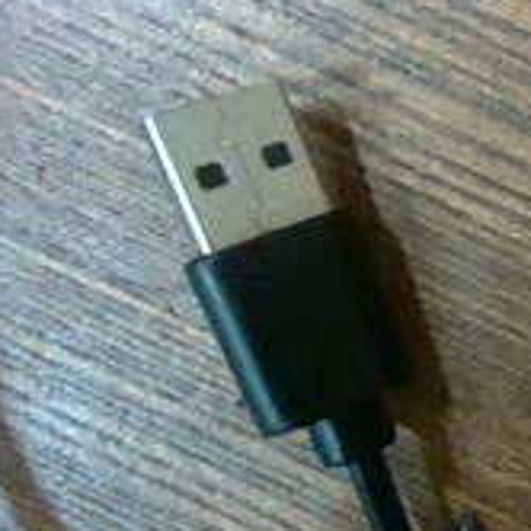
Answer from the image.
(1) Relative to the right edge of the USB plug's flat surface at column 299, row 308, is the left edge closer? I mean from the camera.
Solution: Yes
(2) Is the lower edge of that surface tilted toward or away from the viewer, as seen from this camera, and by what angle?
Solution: 5° toward
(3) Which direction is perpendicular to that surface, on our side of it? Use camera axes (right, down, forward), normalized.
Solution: [0.21, -0.13, -0.97]
